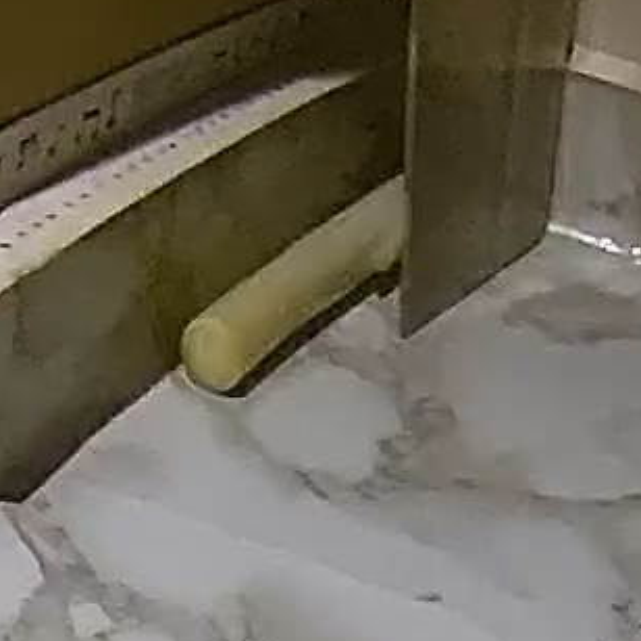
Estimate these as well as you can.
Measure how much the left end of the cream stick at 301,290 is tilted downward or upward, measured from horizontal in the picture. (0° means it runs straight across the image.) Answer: 39 degrees down
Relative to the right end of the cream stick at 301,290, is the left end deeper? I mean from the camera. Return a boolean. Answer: False
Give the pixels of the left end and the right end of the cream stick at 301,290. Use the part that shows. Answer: 188,384 and 418,201
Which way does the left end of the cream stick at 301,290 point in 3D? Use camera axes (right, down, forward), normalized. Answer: [-0.47, 0.43, -0.77]
